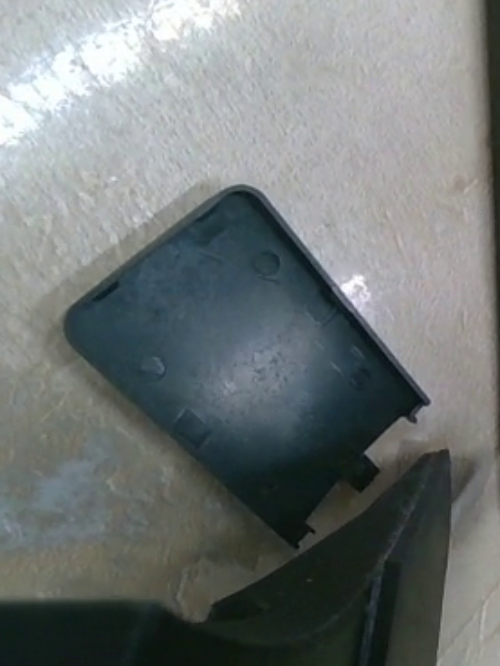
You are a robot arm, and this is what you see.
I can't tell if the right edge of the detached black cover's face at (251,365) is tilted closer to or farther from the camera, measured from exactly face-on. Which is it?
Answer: Farther
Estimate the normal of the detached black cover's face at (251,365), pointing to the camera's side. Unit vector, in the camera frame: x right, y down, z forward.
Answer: x=0.32, y=0.07, z=-0.95
